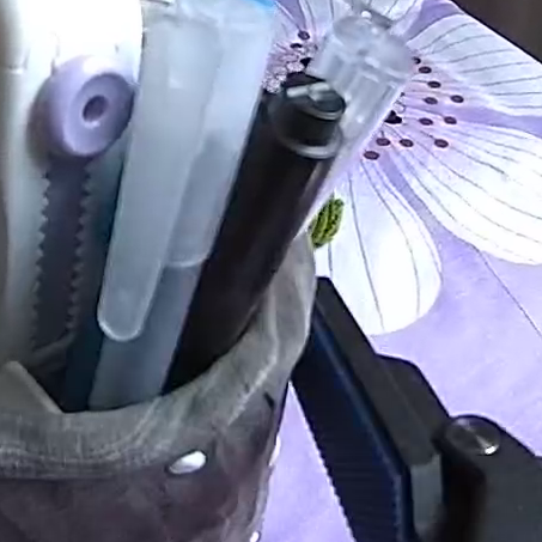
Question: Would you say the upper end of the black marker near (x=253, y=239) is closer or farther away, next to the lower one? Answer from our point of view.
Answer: closer

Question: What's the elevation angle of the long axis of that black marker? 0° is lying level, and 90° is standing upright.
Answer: 78°

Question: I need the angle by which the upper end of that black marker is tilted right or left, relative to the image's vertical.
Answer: 23° right

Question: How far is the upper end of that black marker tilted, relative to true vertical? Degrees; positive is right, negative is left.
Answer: 12

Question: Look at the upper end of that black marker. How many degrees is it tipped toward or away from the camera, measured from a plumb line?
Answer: 2° away

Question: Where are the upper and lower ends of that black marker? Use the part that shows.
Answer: (x=316, y=78) and (x=182, y=396)

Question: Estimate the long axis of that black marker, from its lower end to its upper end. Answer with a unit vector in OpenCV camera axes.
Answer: [0.30, -0.66, -0.69]

